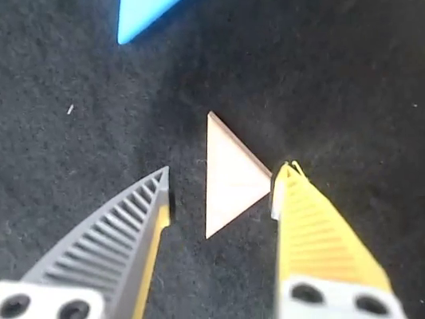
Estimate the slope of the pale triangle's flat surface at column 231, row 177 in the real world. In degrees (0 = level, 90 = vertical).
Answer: 2 degrees
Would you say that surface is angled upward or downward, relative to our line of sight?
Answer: Down
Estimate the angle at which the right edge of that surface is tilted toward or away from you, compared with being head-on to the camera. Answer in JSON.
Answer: {"direction": "none", "degrees": 0}
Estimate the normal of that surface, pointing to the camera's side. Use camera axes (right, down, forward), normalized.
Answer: (-0.05, 0.43, -0.90)
